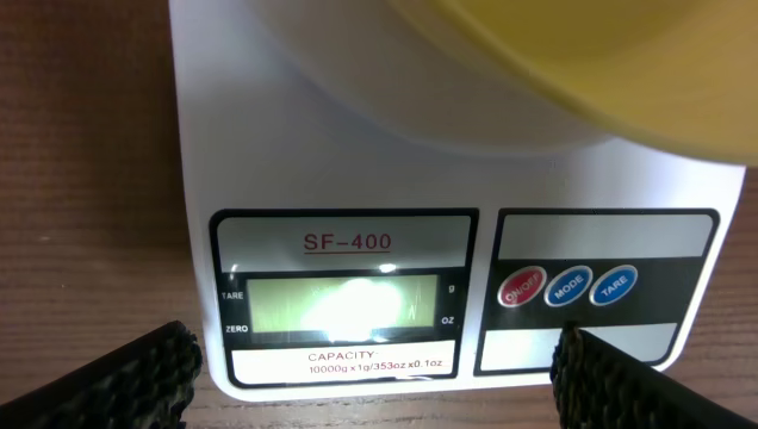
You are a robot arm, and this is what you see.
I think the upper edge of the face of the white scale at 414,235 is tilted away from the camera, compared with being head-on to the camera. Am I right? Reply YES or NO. NO
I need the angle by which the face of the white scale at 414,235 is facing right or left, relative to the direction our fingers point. right by 7°
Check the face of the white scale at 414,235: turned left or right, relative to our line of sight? right
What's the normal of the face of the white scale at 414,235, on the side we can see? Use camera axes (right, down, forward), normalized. (0.11, 0.31, -0.94)
